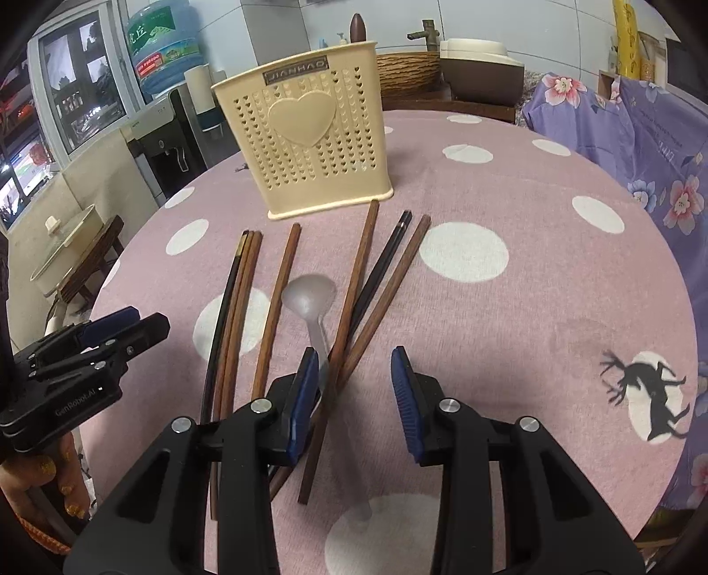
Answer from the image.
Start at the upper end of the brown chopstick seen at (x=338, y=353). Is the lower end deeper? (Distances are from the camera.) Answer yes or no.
no

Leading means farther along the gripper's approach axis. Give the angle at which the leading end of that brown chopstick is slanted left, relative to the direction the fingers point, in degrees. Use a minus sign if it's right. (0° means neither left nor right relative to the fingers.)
-13

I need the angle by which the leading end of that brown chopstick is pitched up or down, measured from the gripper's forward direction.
up by 36°

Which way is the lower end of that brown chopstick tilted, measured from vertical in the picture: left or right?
left

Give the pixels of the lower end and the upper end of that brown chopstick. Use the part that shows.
(x=302, y=503) and (x=375, y=200)

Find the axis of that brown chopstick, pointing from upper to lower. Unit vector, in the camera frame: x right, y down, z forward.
[-0.19, 0.77, -0.61]

